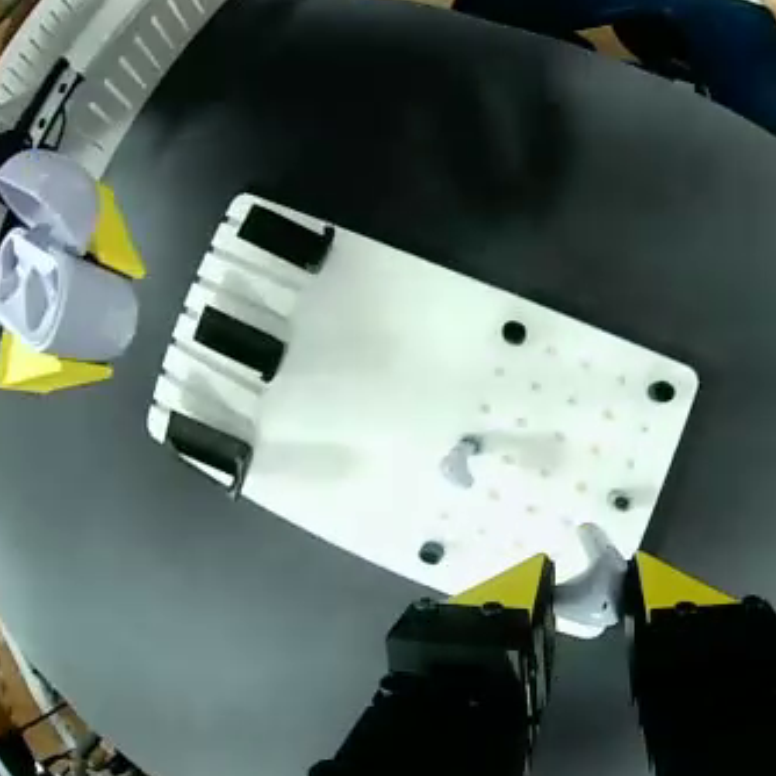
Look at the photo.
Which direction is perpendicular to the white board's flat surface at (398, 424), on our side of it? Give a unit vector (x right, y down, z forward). (-0.25, -0.06, -0.97)
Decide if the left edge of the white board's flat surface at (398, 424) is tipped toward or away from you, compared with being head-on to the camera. away from me
